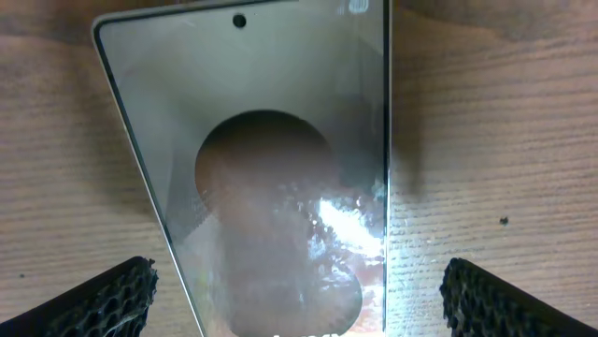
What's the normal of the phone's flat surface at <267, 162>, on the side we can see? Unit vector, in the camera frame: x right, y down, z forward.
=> x=0.04, y=0.41, z=-0.91
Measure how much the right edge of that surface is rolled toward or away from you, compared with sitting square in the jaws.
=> away by 3°
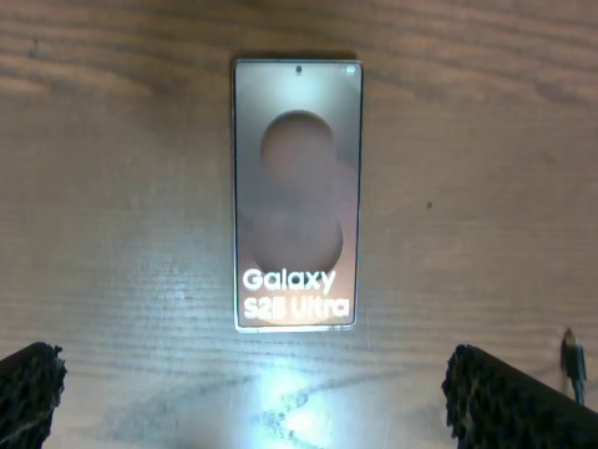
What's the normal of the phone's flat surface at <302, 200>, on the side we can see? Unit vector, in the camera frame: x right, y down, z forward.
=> x=0.16, y=0.16, z=-0.97
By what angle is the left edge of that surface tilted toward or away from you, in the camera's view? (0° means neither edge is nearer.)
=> toward by 10°
